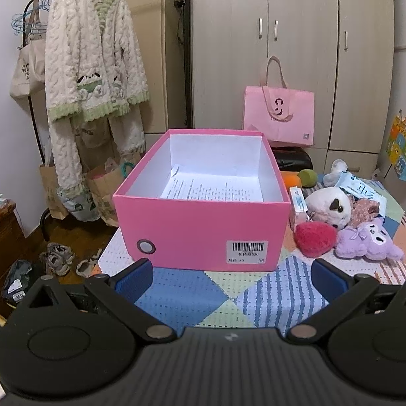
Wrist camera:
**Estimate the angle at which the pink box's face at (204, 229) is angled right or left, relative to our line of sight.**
Left by 8 deg.

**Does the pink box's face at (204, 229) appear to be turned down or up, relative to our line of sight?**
Down.

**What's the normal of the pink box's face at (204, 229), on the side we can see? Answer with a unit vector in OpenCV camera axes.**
[-0.12, 0.53, -0.84]

